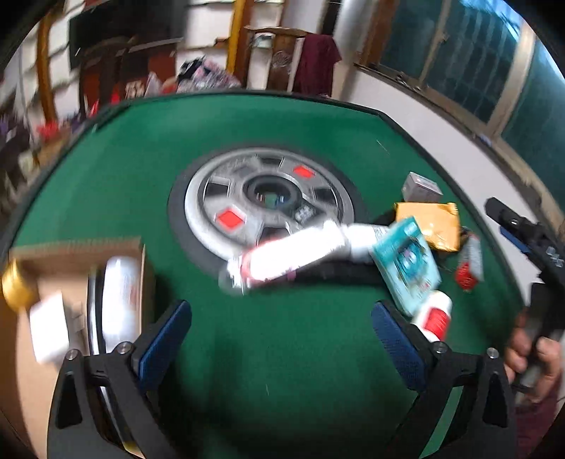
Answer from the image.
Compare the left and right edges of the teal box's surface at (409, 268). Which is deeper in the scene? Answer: the right edge
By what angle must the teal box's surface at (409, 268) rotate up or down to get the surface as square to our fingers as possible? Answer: turn it 23 deg down
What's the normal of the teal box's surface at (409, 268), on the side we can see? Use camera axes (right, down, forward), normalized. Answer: x=0.21, y=-0.16, z=-0.96
